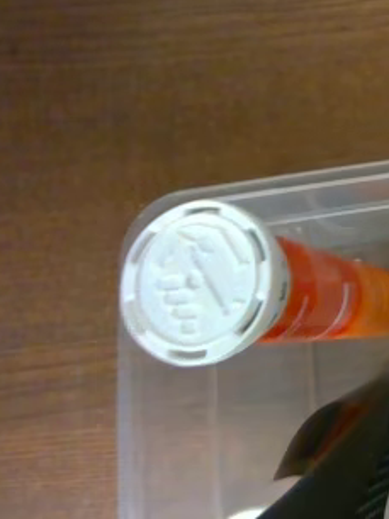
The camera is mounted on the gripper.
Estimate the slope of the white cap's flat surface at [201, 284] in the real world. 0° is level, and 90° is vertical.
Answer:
3°.
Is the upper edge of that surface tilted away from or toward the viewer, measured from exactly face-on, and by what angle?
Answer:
6° away.
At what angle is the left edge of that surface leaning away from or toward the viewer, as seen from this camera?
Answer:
34° away.
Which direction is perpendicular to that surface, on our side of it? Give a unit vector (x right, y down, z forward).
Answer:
x=-0.56, y=-0.13, z=-0.82
